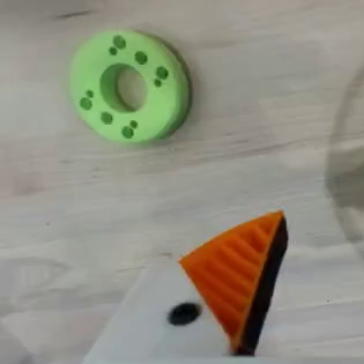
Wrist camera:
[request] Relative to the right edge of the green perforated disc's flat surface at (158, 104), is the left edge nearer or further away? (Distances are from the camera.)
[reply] further away
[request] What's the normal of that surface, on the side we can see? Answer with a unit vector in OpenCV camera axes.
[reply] (-0.43, 0.19, -0.88)
